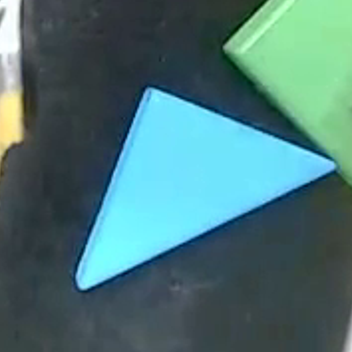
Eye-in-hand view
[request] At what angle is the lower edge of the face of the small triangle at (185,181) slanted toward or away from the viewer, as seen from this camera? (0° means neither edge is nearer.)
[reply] away by 17 deg
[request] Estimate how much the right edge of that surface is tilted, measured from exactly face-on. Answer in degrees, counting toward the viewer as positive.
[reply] -12
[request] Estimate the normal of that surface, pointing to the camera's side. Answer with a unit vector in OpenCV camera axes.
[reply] [0.19, 0.29, -0.94]
